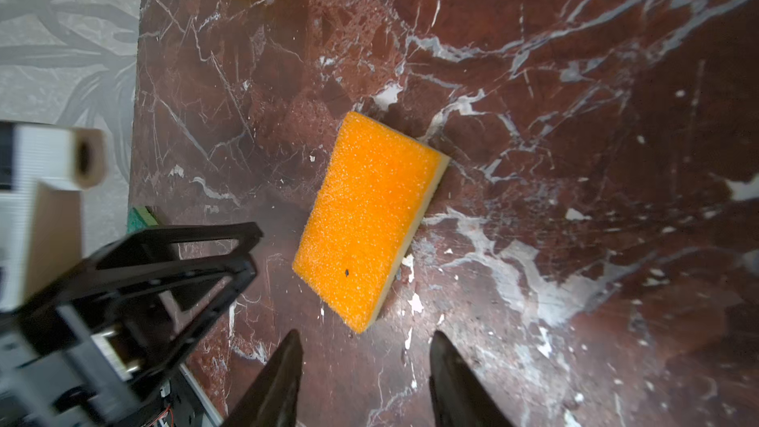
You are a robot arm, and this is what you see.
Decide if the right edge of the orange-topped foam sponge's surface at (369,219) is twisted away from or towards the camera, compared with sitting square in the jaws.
Towards.
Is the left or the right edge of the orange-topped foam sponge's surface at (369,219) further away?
Left.
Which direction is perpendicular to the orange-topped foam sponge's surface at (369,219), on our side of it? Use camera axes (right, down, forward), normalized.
(-0.55, 0.07, -0.83)
